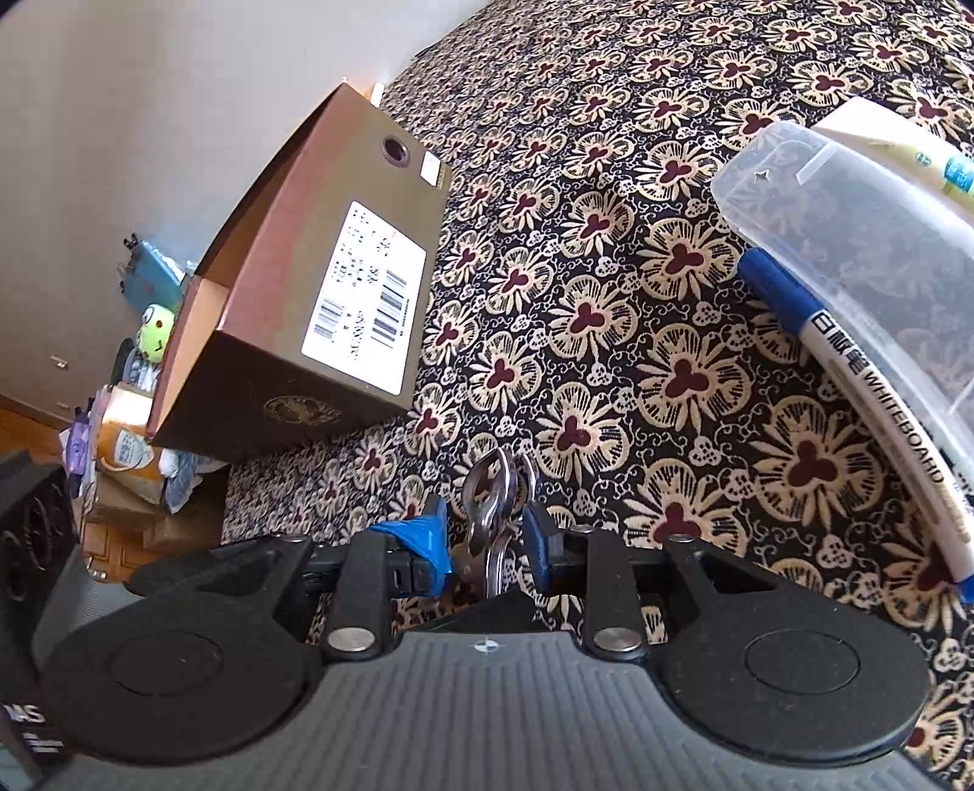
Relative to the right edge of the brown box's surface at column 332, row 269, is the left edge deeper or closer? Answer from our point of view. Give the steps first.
Normal (right, down, forward): x=0.75, y=-0.18, z=-0.64
Result: closer

